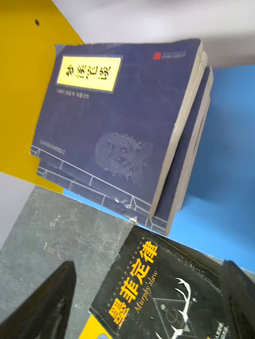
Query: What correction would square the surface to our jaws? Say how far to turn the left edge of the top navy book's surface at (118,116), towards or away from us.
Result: Turn it 30° towards us.
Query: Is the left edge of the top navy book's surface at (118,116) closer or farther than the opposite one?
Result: Farther.
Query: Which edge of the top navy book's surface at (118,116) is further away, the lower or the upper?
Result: Upper.
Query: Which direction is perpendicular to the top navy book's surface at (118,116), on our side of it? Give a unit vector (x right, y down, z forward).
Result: (-0.57, -0.13, -0.81)
